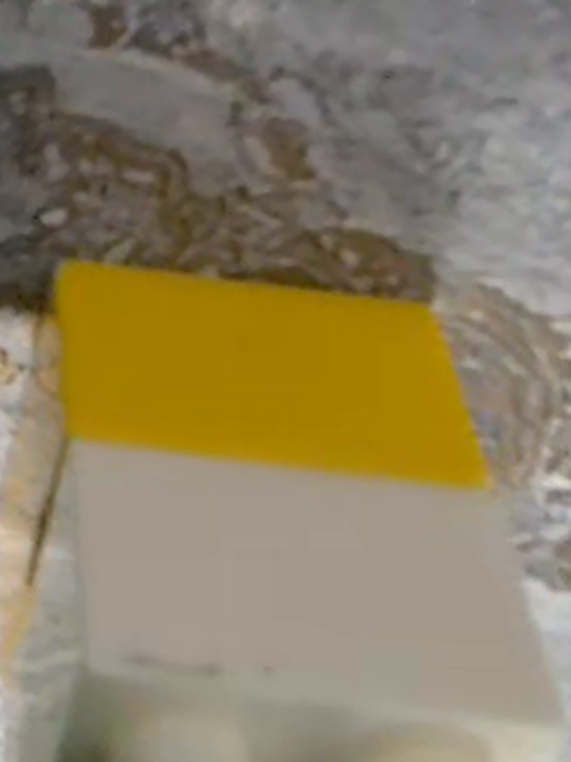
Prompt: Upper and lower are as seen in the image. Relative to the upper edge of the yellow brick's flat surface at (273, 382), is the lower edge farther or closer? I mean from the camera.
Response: closer

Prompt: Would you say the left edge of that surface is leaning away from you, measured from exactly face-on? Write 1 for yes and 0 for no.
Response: 0

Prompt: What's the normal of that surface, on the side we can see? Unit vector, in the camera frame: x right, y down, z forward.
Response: [0.26, -0.72, -0.64]

